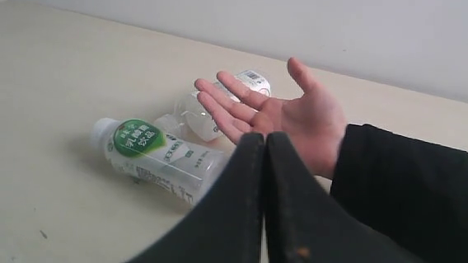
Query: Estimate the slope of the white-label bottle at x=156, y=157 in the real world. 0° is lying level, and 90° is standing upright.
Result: 0 degrees
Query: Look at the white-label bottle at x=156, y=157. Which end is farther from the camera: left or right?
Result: left
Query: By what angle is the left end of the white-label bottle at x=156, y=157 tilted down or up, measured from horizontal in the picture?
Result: up by 25 degrees
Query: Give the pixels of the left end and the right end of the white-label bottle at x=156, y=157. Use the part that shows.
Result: x=93, y=128 and x=216, y=185
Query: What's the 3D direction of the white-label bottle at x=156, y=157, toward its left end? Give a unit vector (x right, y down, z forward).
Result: x=-0.86, y=-0.34, z=0.39
